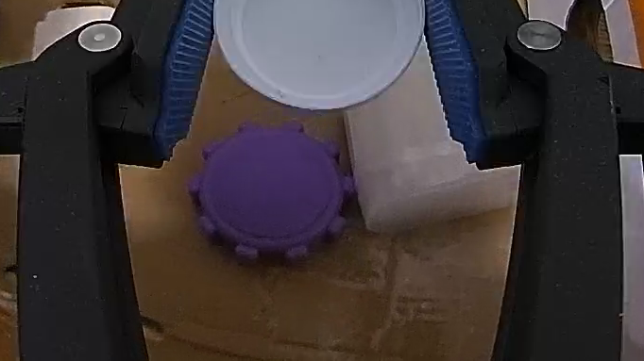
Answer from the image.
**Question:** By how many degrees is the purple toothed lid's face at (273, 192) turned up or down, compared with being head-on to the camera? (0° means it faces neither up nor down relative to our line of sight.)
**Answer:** 15° up

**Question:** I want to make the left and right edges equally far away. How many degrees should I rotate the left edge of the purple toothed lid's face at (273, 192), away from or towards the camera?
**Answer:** turn it 3° towards the camera

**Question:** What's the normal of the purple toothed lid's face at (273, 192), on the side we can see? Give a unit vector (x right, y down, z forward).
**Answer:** x=0.01, y=-0.28, z=-0.96

